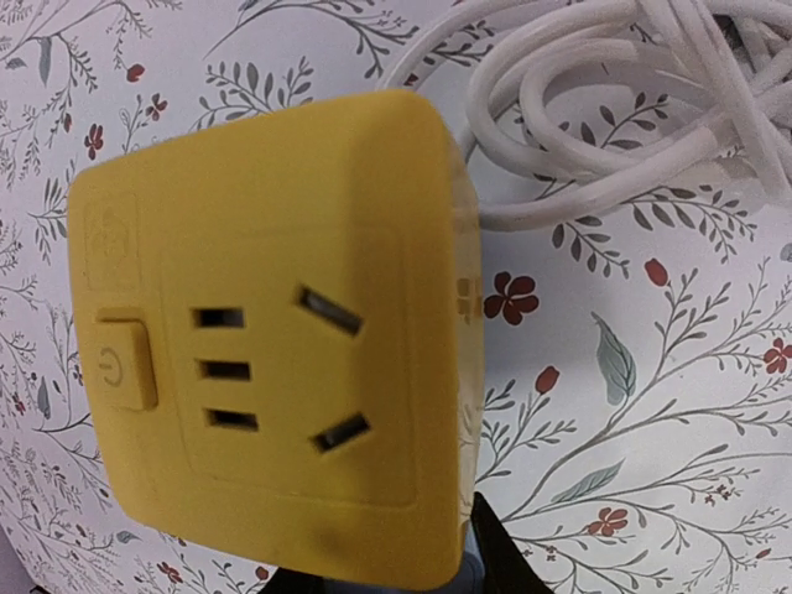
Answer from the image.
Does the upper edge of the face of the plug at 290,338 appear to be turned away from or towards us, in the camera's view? Towards us
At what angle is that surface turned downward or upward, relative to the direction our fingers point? 19° upward
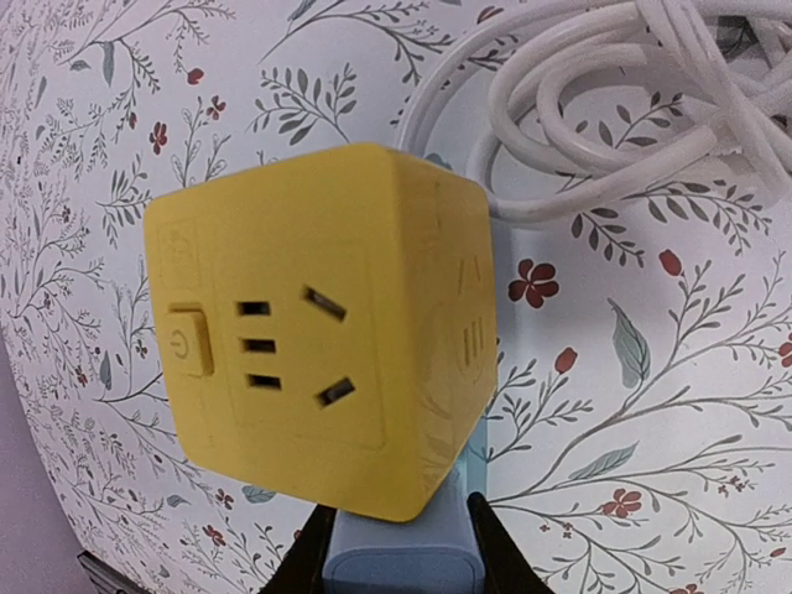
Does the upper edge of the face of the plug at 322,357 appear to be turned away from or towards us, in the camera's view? Towards us
